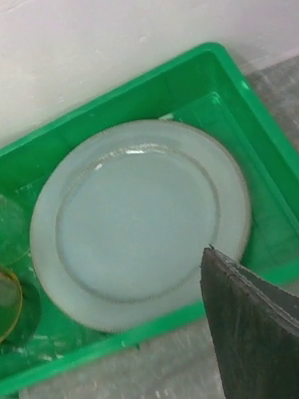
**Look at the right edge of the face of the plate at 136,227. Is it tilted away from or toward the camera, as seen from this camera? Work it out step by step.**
Normal (right, down, forward): (-0.27, -0.42, -0.87)
Result: toward

